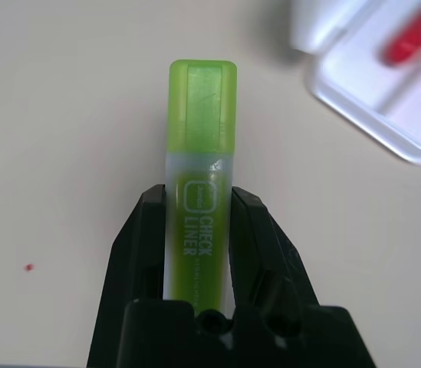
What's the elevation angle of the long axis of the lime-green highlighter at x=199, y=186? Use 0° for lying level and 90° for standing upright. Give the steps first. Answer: Ends: upper x=206, y=60; lower x=192, y=312
Axis, lower to upper (right, down, forward): (0.06, -1.00, -0.04)
Up: (-0.05, -0.17, -0.98)
Result: 12°
